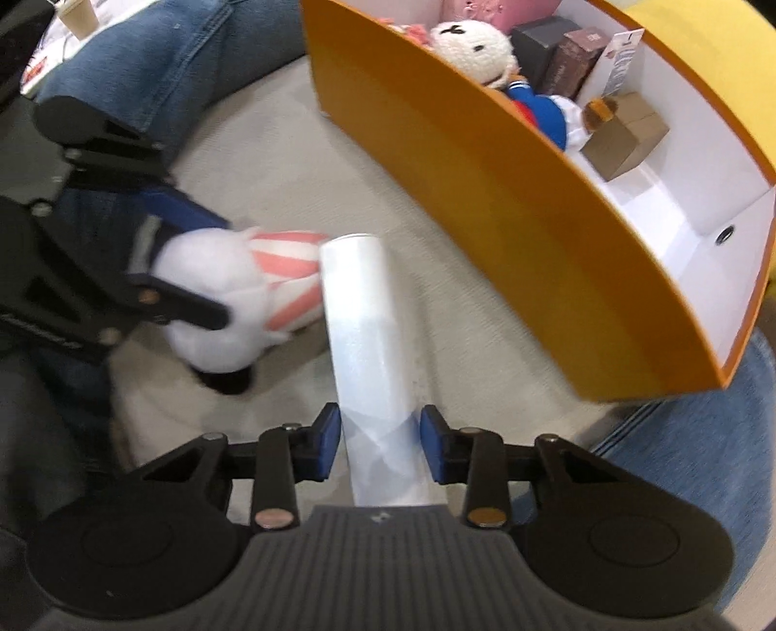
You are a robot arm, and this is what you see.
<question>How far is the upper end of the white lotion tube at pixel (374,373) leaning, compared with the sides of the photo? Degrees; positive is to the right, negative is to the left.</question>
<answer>-7</answer>
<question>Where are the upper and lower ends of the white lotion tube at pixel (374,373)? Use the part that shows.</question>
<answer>(357,234) and (392,511)</answer>
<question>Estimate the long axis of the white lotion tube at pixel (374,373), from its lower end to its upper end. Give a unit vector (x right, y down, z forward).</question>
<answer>[-0.13, -0.96, 0.25]</answer>
